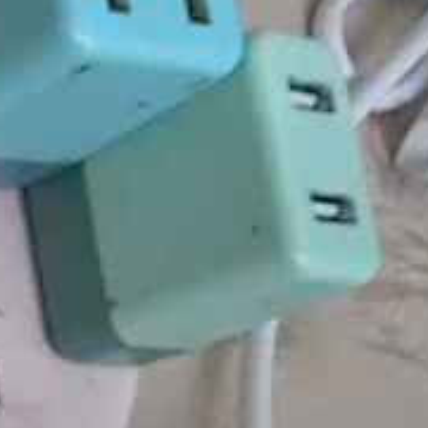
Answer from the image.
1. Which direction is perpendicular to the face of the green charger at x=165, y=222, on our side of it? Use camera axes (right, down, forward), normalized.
x=-0.49, y=-0.03, z=-0.87
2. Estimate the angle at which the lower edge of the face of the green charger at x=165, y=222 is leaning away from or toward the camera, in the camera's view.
toward the camera by 2 degrees
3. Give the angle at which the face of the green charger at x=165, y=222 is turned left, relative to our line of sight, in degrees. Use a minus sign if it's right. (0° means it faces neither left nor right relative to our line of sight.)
31
